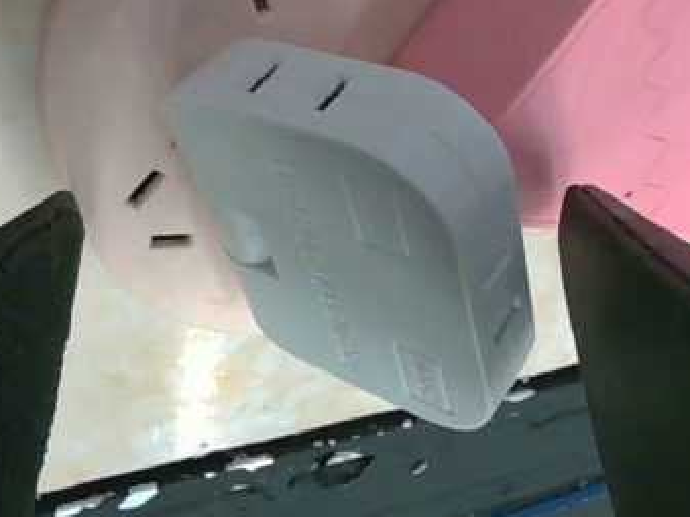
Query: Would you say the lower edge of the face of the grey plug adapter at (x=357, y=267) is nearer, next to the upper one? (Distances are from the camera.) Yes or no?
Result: no
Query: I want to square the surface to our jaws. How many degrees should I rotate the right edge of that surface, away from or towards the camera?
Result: turn it 34° away from the camera
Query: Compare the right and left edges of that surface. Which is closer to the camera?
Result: right
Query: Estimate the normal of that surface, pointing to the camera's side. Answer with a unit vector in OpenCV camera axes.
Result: (-0.55, 0.68, -0.48)
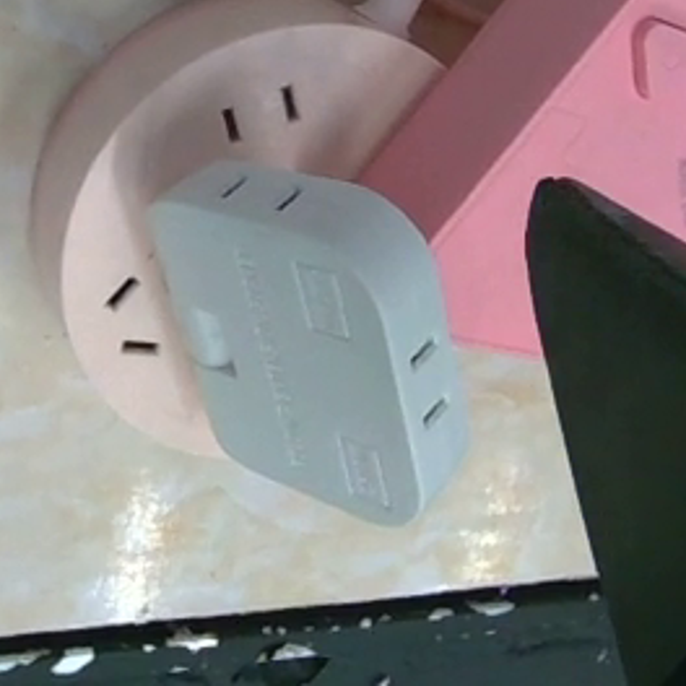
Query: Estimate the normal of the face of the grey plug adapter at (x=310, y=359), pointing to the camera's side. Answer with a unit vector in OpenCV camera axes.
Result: (-0.58, 0.57, -0.59)
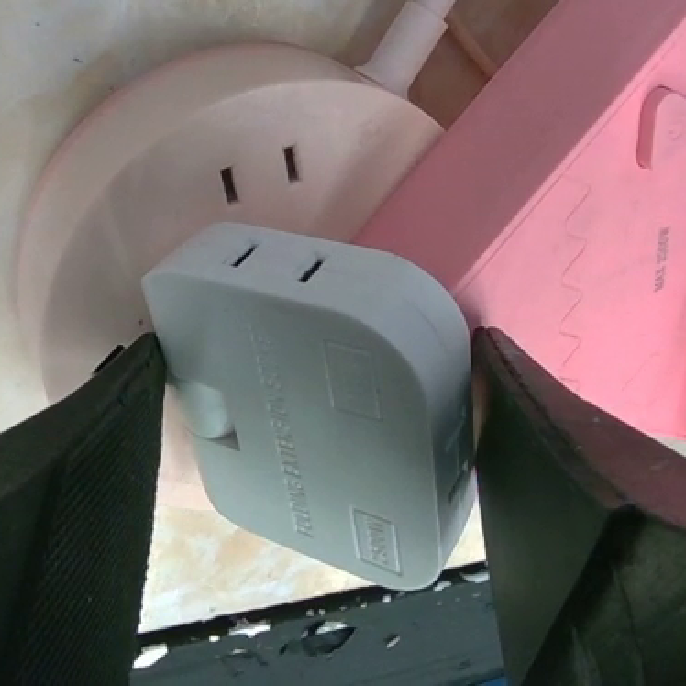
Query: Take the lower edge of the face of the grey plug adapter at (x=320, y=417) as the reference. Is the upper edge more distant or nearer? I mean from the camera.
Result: nearer
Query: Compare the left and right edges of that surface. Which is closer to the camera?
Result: right
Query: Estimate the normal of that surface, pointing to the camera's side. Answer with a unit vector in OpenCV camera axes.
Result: (-0.43, 0.58, -0.69)
